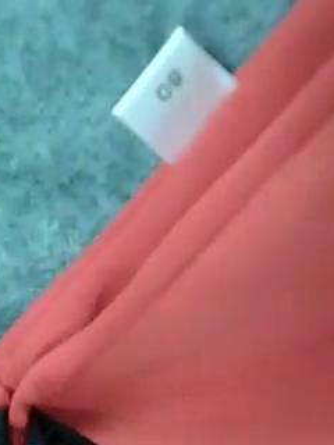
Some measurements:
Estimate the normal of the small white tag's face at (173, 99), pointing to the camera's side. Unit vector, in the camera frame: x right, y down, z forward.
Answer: (0.22, 0.34, -0.92)
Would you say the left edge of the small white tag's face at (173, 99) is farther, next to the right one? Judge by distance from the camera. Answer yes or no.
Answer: no
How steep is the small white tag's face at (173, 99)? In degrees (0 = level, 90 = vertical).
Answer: 1 degree
